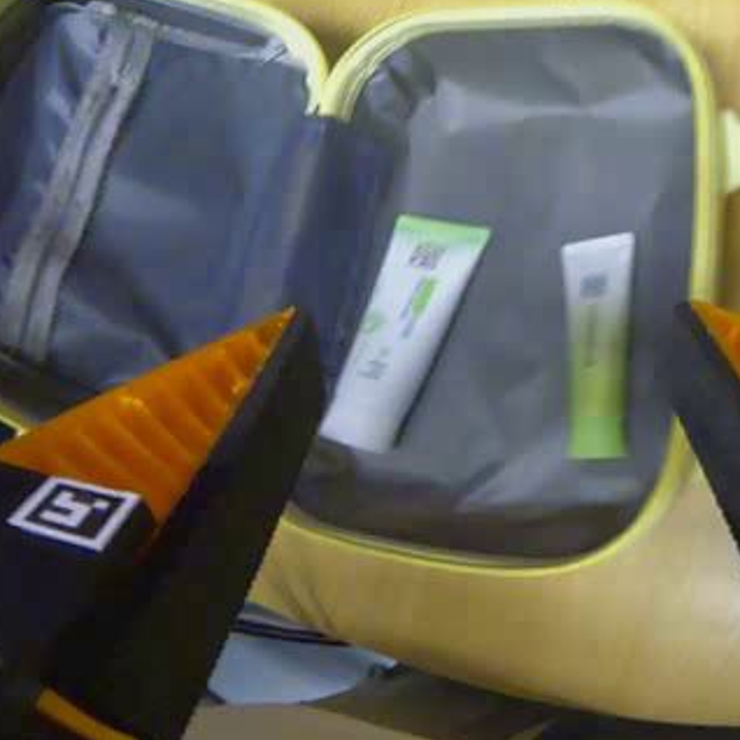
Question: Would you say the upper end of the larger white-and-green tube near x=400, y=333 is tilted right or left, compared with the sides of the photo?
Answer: Right

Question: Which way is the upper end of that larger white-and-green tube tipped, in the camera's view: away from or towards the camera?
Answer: Away

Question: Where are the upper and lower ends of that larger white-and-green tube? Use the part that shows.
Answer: x=448, y=215 and x=352, y=448

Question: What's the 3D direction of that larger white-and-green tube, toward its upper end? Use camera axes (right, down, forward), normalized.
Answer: (0.34, -0.94, 0.09)

